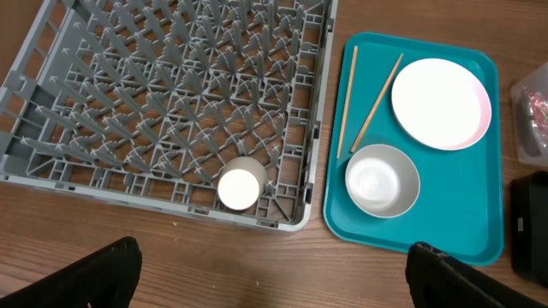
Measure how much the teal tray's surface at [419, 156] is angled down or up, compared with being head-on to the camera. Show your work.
Normal (right, down, forward): [0.03, -0.26, -0.96]
Result: 17° up
